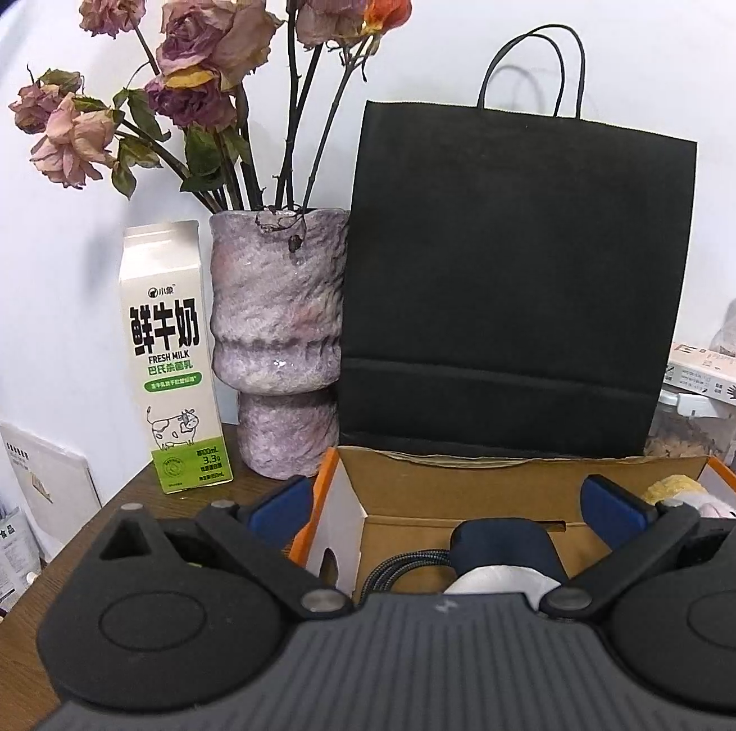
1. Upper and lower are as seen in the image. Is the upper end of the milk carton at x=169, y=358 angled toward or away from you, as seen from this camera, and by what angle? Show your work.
Ends: upper x=156, y=224; lower x=201, y=490
Axis, lower to upper (right, down, forward): (-0.04, -0.95, -0.32)
Result: 16 deg toward.
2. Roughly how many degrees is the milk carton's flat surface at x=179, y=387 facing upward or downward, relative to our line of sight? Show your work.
Normal (right, down, forward): (0.40, 0.30, -0.86)
Result: 20 deg down.
